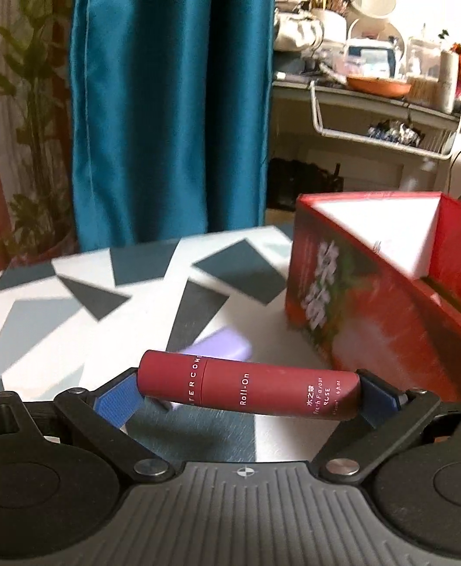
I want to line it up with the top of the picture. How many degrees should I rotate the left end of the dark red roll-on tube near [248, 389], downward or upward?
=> Turn it down by 7°
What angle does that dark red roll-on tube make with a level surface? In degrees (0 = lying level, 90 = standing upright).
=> 0°
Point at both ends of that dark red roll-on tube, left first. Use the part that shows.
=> [136, 371] and [361, 398]
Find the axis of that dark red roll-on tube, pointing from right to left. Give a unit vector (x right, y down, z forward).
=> x=-0.99, y=-0.10, z=0.13
